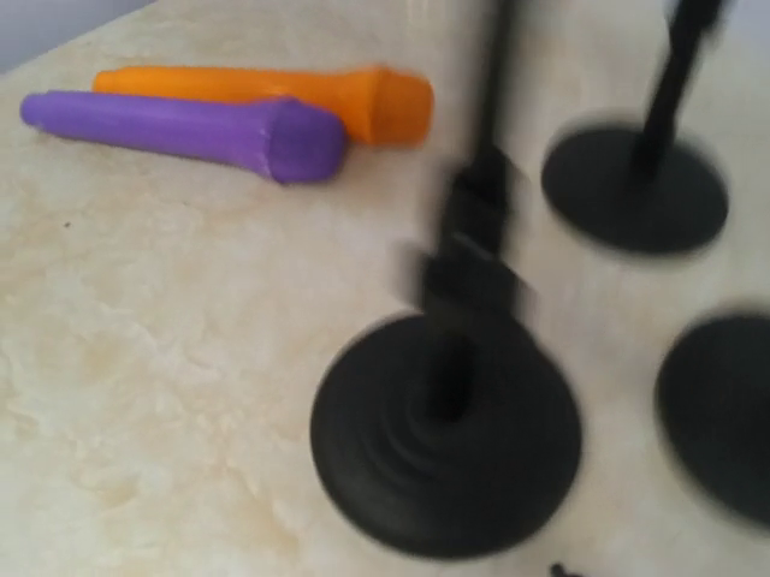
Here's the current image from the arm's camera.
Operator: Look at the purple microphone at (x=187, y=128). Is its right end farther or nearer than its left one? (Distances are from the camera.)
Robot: nearer
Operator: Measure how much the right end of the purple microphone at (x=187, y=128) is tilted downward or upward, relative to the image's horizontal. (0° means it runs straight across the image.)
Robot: down by 7 degrees
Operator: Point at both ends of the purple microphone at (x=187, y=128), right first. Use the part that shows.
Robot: (x=345, y=151) and (x=20, y=110)
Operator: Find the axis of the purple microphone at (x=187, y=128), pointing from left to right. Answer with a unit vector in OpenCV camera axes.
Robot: [0.94, 0.22, -0.28]
